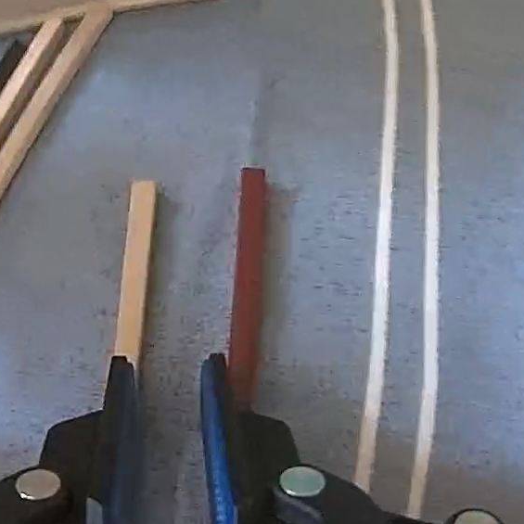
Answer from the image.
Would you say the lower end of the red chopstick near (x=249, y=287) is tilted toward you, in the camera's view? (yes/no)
Yes
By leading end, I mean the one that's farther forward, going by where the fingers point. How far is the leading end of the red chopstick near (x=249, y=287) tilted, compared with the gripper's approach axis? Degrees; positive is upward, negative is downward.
47
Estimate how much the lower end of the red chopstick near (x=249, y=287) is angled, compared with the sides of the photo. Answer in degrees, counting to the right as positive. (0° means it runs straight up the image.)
-3
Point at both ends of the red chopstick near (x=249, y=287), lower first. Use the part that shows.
(x=240, y=407) and (x=255, y=167)
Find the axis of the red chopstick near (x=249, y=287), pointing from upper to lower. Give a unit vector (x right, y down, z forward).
[-0.04, 0.90, -0.43]
